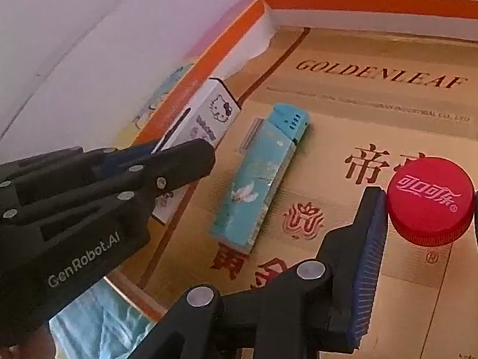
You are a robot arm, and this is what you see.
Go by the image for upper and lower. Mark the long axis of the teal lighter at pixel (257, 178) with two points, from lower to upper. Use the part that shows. (226, 253) and (293, 104)
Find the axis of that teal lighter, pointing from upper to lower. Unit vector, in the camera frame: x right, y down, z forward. x=-0.44, y=0.86, z=-0.26
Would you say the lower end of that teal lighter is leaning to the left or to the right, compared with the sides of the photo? Left
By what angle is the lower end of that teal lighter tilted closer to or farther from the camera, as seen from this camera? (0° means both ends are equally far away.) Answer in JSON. {"direction": "closer", "degrees": 18}
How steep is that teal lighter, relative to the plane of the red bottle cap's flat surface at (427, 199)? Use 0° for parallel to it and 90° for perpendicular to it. 2°
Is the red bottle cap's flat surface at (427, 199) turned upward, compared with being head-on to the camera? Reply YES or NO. YES
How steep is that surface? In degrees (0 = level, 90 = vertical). 9°
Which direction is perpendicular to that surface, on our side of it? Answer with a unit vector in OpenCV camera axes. x=-0.44, y=-0.43, z=-0.79
